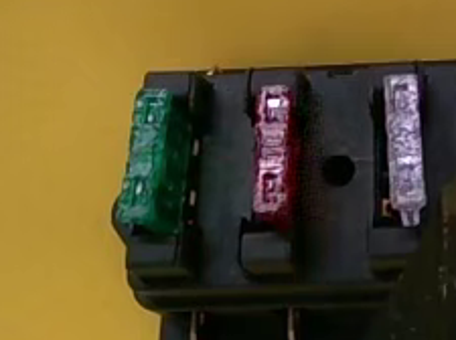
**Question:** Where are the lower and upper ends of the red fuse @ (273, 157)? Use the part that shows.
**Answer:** (274, 230) and (273, 85)

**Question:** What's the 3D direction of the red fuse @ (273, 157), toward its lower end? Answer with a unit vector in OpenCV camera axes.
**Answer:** (-0.01, 0.94, -0.35)

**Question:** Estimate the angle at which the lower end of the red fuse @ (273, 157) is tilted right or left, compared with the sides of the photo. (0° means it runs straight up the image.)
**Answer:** 0°

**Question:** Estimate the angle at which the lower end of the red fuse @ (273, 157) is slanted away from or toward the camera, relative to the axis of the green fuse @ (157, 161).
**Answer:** away from the camera by 5°

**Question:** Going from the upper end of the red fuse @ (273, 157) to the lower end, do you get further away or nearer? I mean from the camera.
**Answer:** nearer

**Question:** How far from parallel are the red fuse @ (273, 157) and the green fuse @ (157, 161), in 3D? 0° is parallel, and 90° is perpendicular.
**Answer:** 6°

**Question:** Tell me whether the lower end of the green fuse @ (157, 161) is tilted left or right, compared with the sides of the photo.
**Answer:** left

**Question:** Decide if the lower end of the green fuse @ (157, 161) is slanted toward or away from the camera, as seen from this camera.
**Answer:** toward the camera

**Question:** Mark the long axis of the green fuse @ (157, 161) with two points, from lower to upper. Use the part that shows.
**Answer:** (147, 233) and (168, 90)

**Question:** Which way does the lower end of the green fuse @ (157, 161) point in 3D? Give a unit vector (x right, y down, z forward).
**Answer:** (-0.08, 0.90, -0.42)

